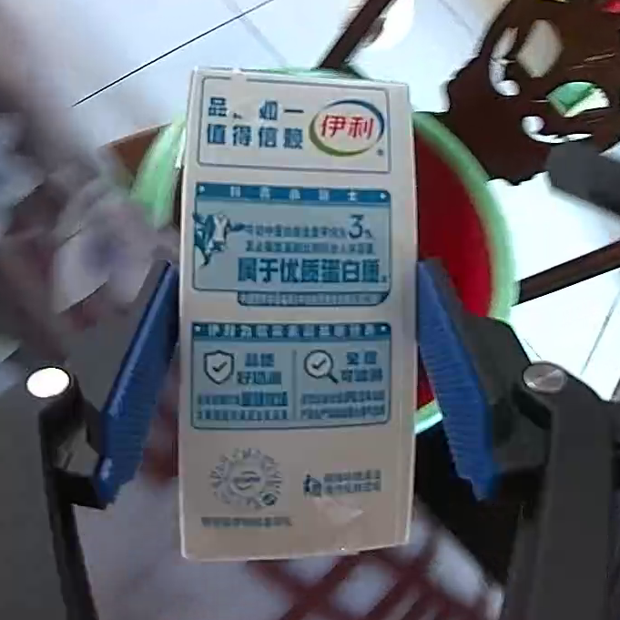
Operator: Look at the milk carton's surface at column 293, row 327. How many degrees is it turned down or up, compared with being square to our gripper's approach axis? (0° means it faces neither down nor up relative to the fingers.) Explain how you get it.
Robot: Normal (right, down, forward): (0.24, 0.05, -0.97)
Fingers: (-0.03, -0.55, 0.83)
Result: up by 31 degrees
